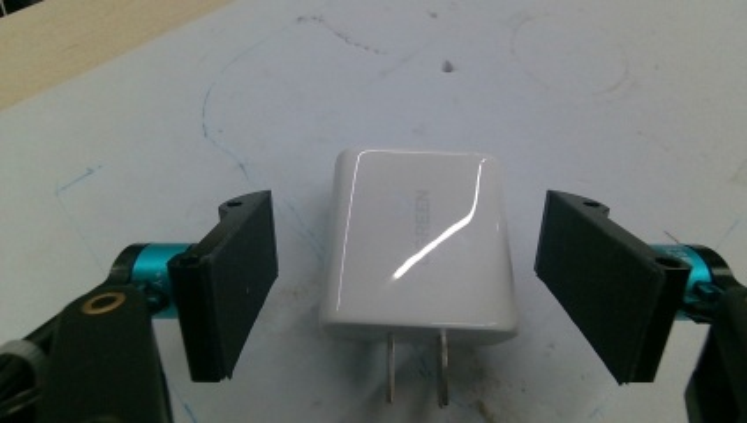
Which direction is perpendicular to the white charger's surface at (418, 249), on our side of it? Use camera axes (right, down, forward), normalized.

(0.01, -0.43, -0.90)

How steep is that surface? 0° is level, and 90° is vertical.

2 degrees

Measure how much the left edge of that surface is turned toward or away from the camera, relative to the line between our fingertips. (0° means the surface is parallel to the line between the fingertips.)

0 degrees

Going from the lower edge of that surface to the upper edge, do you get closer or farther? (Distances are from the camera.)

Farther

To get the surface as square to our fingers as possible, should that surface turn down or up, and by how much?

Turn it 43 degrees down

